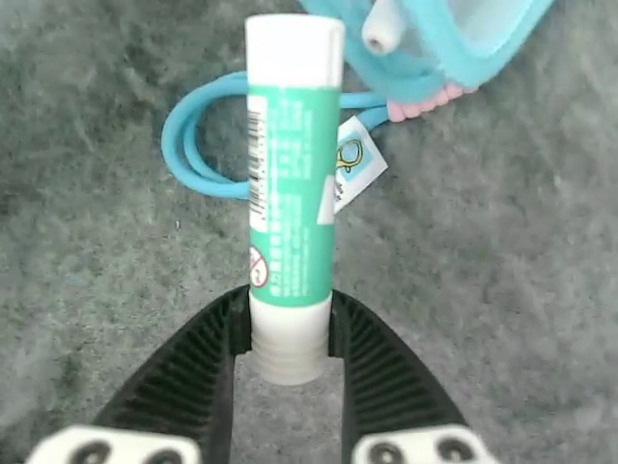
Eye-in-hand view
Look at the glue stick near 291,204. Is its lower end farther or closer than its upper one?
farther
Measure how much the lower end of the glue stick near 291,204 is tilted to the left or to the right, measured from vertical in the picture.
left by 1 degree
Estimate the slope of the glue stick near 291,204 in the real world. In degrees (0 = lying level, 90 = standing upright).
14 degrees
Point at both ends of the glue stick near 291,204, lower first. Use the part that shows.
287,384 and 295,14
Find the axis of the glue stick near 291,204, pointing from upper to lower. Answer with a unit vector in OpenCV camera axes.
(-0.04, 0.91, 0.41)
